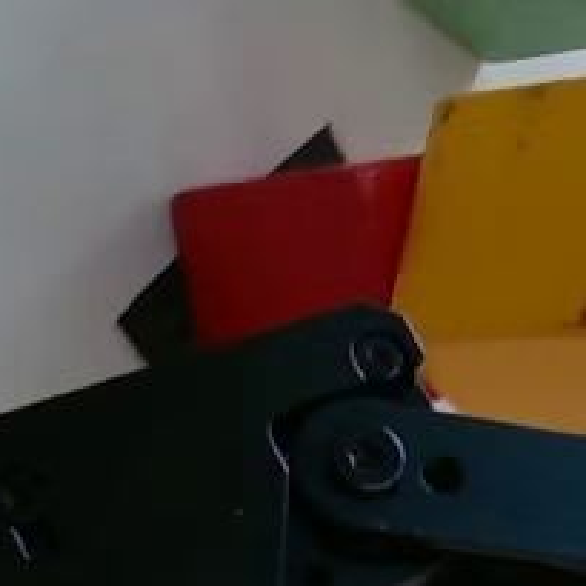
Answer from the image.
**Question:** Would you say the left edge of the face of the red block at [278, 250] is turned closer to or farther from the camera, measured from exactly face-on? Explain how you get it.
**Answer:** Normal (right, down, forward): [-0.62, 0.12, -0.78]
Result: farther from the camera

